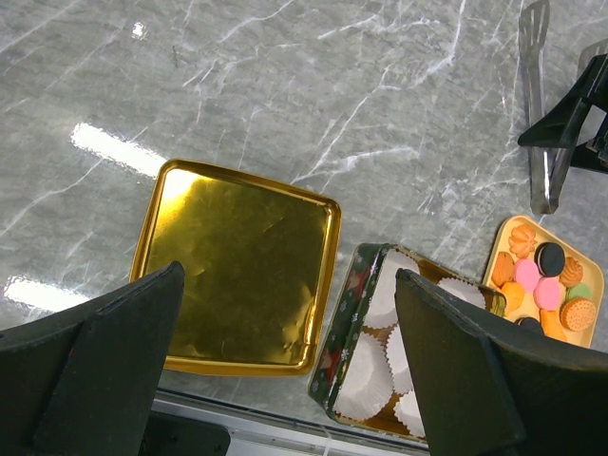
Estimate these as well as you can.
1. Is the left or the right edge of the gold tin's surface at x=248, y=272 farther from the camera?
Right
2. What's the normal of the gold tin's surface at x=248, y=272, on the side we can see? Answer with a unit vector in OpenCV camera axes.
[0.38, -0.03, -0.93]
